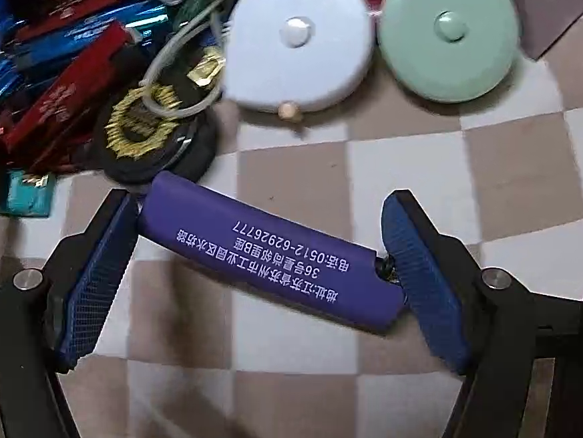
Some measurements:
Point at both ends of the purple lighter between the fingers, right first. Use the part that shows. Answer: 402,306 and 145,195
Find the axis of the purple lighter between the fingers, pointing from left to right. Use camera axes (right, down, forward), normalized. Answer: [0.92, 0.39, -0.07]
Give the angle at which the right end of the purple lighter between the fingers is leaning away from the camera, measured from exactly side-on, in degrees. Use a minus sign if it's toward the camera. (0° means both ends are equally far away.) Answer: -5
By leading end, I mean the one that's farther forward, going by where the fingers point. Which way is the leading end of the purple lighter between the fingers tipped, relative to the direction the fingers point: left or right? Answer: left
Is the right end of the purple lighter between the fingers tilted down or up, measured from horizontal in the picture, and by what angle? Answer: 23 degrees down
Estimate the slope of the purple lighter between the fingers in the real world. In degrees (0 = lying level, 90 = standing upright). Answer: 13 degrees
